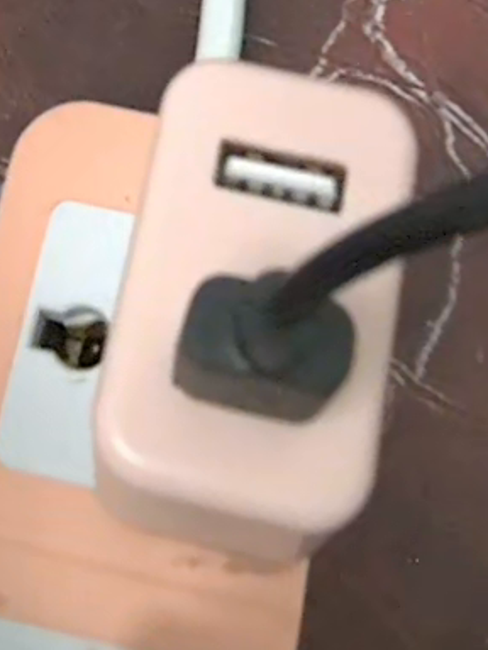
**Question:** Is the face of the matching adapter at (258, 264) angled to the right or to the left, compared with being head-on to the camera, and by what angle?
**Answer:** 3 degrees to the right

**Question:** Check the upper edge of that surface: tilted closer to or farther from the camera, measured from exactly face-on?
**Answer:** farther from the camera

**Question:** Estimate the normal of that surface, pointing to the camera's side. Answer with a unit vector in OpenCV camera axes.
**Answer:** (0.05, -0.24, -0.97)

